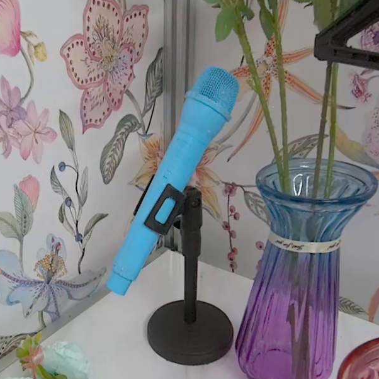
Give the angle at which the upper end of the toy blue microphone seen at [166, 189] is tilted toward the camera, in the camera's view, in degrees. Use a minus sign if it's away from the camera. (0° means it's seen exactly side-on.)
1

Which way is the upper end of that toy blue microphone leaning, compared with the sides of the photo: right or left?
right

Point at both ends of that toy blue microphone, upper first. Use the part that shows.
[226, 70] and [114, 293]

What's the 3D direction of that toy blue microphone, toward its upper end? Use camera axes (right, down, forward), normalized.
x=0.48, y=-0.88, z=0.00

